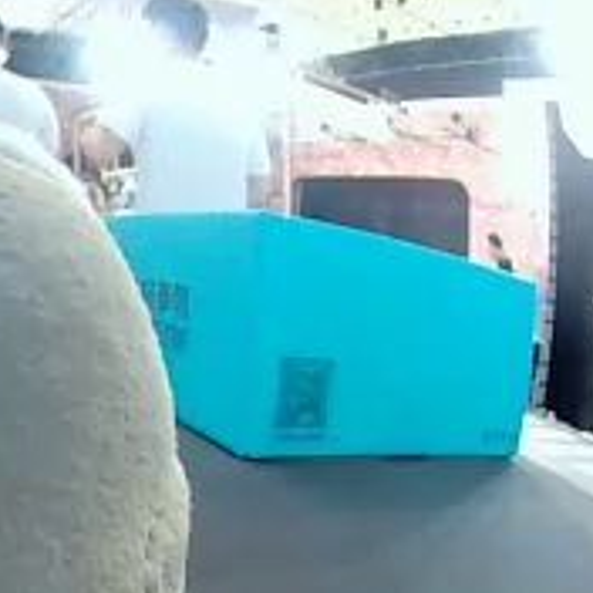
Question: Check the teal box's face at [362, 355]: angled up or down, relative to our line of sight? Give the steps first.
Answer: Normal (right, down, forward): (0.62, 0.10, -0.78)
Result: down

